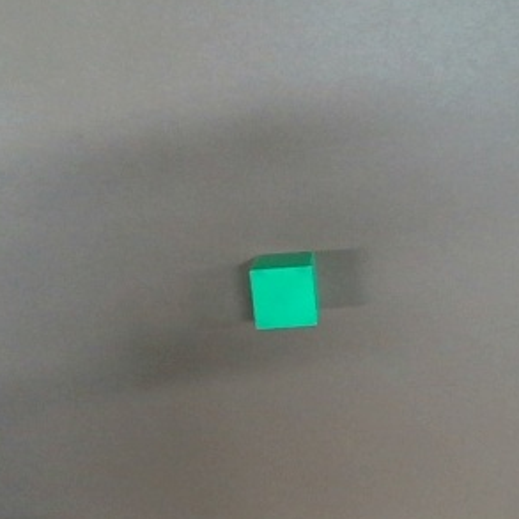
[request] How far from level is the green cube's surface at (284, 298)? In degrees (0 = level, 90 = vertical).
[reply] 2 degrees.
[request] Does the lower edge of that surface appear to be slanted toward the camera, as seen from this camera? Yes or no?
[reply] No.
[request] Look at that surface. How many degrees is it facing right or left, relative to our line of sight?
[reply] 6 degrees left.
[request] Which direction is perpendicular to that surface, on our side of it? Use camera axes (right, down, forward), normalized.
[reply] x=-0.14, y=0.22, z=-0.97
